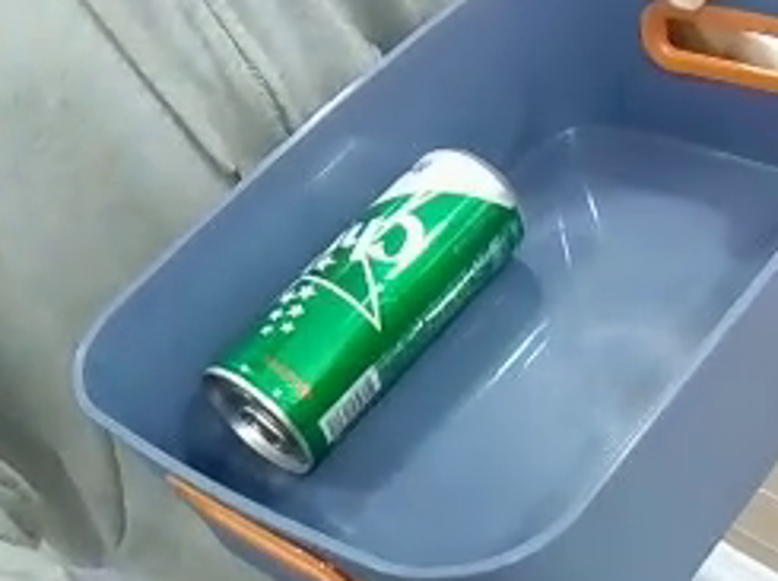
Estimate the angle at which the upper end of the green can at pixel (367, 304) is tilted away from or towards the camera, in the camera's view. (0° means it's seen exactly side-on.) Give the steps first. Ends: upper (497, 173); lower (240, 439)
Axis, lower to upper (right, down, forward): [0.64, -0.67, 0.39]
Result: Away by 22 degrees
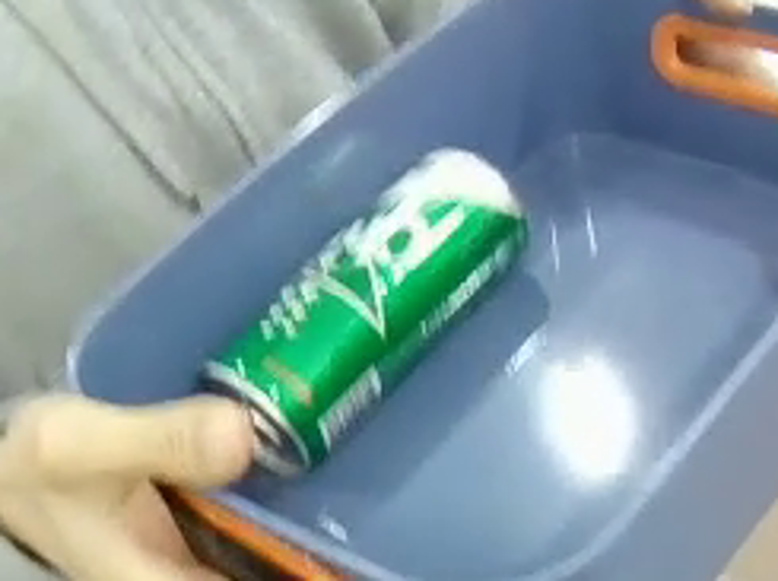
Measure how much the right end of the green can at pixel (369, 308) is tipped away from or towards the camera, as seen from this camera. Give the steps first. Ends: right (505, 178); left (236, 442)
Axis, left to right (right, down, forward): [0.65, -0.65, 0.38]
Result: Away by 22 degrees
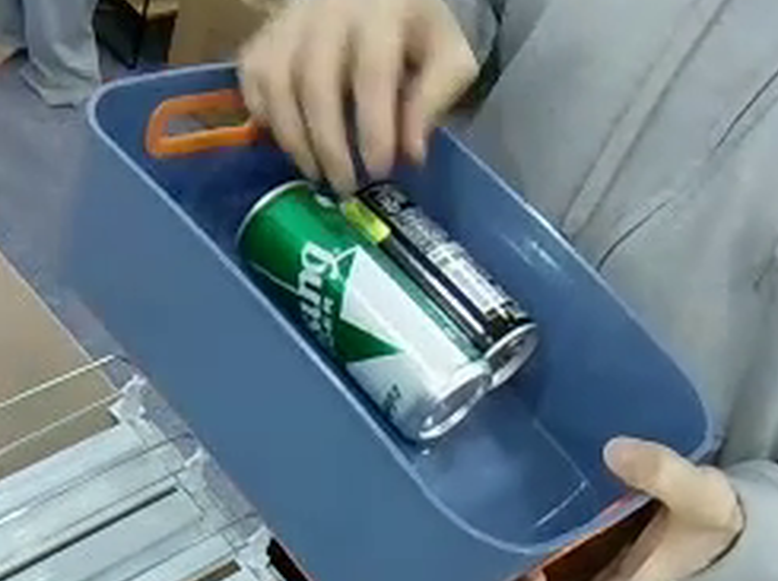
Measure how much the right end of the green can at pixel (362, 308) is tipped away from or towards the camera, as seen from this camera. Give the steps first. Ends: right (466, 414); left (254, 205)
Axis, left to right (right, down, forward): [0.67, 0.66, -0.35]
Result: Towards by 21 degrees
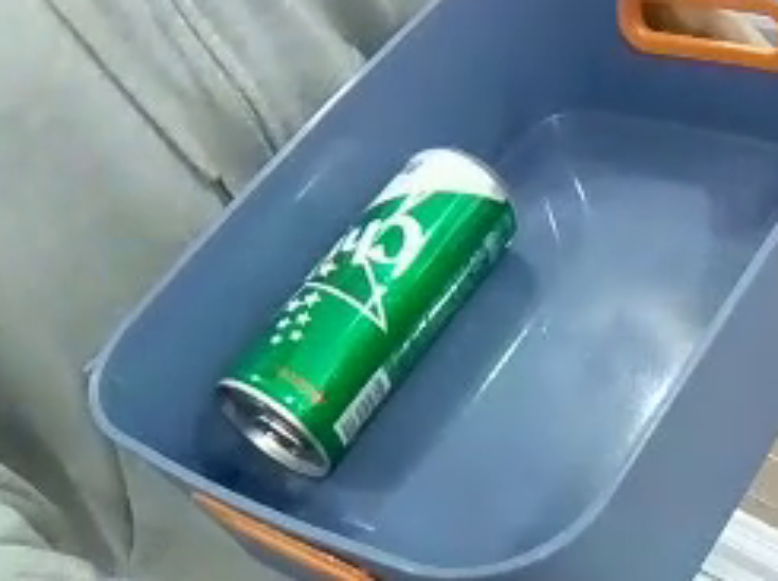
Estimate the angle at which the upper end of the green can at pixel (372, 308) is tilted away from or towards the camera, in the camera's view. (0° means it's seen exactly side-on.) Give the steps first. Ends: upper (488, 169); lower (259, 449)
Axis, lower to upper (right, down, forward): [0.57, -0.70, 0.44]
Result: Away by 26 degrees
